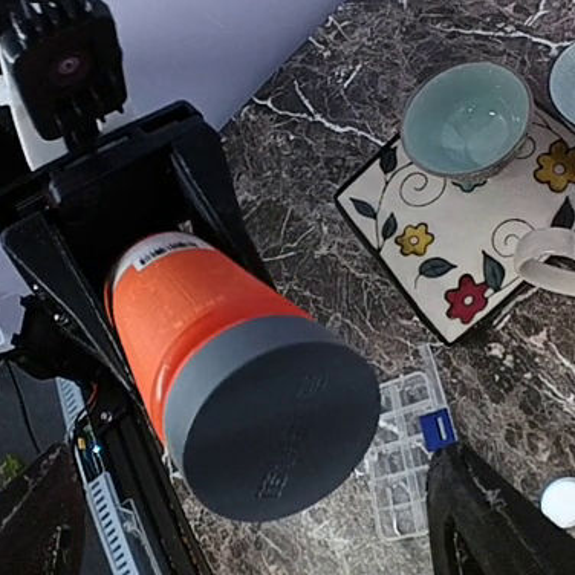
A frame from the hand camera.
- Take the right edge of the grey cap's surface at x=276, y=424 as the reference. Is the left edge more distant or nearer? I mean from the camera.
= nearer
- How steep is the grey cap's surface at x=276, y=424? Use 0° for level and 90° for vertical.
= 71°
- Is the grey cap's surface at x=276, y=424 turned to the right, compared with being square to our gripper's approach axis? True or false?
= true
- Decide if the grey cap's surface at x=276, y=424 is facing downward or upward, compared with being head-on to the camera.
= down
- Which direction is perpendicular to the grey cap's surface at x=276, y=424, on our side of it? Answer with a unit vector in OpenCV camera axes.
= (0.43, 0.29, -0.86)
